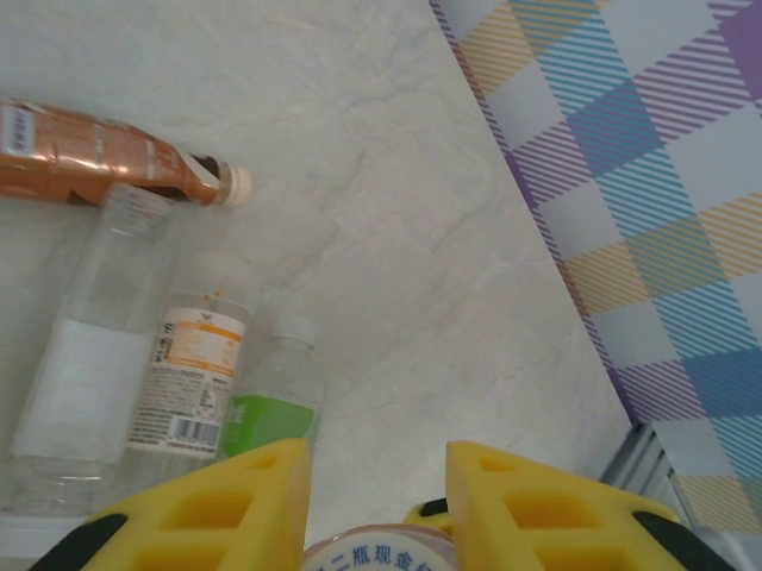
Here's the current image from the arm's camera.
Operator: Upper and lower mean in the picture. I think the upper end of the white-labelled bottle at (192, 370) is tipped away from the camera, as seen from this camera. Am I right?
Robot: yes
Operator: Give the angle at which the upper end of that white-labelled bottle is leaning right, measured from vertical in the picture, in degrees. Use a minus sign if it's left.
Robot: 13
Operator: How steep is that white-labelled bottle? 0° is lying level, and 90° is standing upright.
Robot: 0°
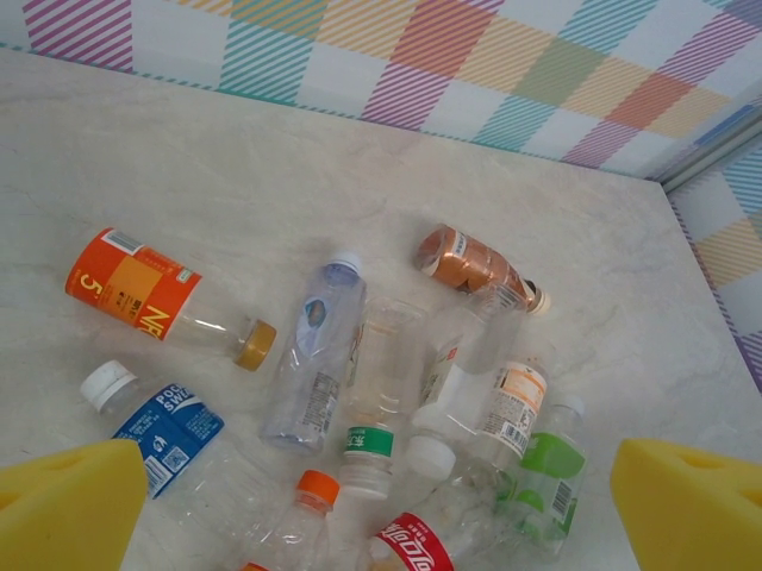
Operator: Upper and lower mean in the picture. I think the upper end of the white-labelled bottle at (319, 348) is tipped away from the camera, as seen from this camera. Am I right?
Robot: yes
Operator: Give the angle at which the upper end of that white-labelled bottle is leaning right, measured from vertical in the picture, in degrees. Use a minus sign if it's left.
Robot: 17
